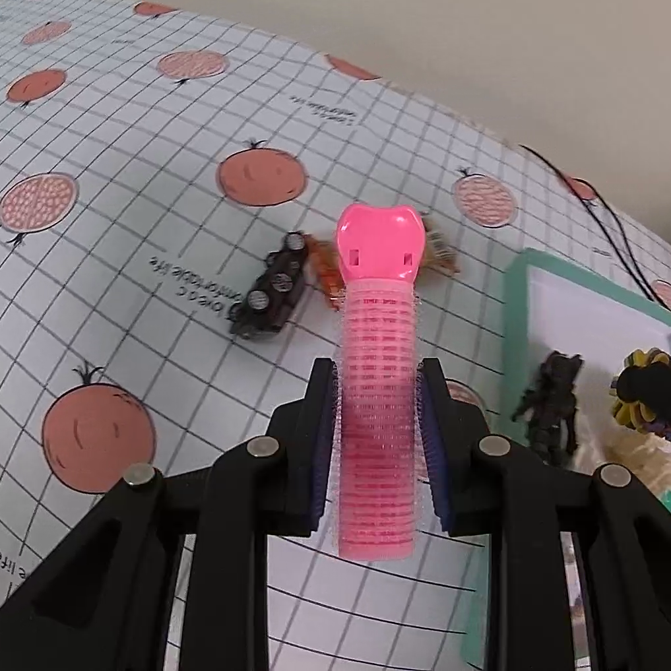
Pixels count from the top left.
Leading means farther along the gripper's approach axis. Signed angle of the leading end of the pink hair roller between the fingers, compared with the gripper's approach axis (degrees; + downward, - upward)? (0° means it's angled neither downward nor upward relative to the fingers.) -56
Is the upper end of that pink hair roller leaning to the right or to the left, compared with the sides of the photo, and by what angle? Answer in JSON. {"direction": "right", "degrees": 1}
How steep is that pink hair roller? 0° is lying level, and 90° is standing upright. 15°
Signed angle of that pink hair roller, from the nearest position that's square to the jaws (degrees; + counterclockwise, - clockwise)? -1
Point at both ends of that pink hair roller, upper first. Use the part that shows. (379, 203) and (372, 561)
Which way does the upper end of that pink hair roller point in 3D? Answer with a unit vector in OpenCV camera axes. x=0.04, y=-0.99, z=0.15
